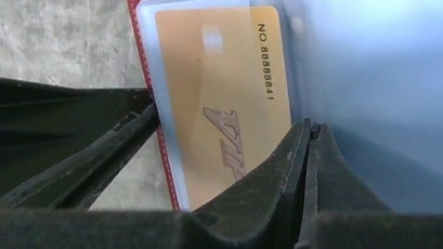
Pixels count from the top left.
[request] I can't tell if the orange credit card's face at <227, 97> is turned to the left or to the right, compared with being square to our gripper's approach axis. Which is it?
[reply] Left.
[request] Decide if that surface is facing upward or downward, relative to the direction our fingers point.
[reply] Up.
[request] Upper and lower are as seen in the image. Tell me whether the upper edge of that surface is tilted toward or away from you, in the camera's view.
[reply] Toward.
